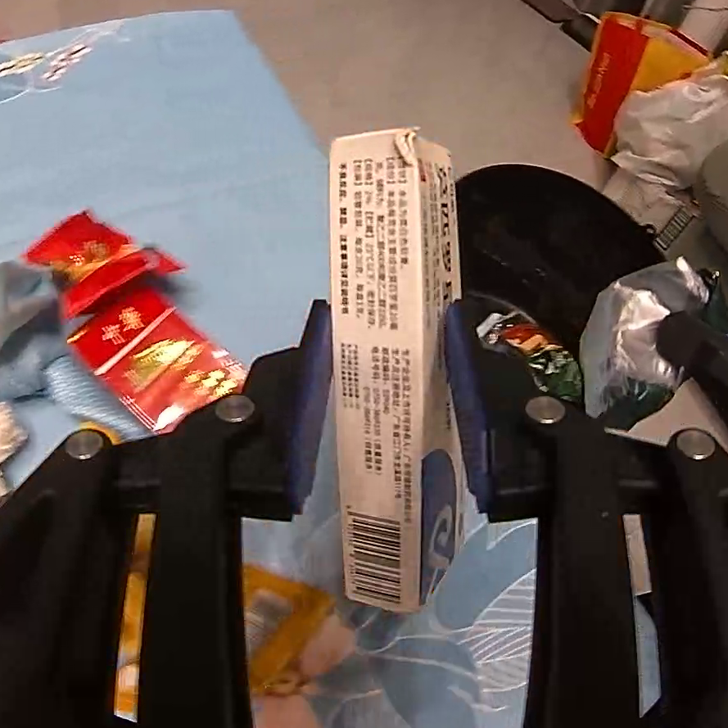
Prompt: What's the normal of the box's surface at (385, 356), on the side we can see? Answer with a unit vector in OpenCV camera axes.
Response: [-0.45, 0.23, -0.86]

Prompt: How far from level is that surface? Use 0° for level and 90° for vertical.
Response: 54°

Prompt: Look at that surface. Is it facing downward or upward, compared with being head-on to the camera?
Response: downward

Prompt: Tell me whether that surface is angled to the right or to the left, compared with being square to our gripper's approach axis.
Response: to the left

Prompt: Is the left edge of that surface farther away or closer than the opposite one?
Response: farther away

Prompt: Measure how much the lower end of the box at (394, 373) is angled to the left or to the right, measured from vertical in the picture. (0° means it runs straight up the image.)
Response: to the right by 1°

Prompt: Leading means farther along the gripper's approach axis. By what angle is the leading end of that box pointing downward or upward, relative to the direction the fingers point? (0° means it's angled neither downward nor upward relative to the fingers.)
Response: upward by 69°

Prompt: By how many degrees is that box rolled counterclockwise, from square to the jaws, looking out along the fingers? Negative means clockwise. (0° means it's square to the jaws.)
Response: 1

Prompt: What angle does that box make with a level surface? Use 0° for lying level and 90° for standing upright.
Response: 36°

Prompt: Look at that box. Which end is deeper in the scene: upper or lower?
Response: the lower end

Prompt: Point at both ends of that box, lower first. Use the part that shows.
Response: (397, 611) and (390, 129)

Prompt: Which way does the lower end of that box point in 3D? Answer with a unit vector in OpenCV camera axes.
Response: [0.02, 0.97, 0.24]

